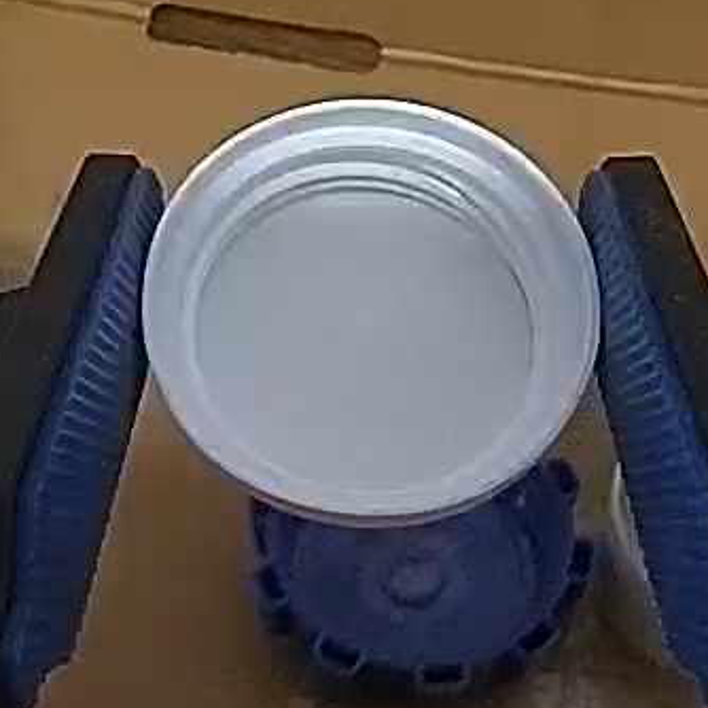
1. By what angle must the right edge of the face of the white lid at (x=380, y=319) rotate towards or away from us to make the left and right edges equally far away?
Turn it 2° towards us
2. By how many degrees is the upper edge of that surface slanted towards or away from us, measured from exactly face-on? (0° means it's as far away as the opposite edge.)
19° away
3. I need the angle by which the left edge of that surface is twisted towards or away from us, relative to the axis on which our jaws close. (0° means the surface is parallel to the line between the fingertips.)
1° towards
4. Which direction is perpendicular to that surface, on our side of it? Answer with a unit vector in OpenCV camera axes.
[0.01, -0.30, -0.95]
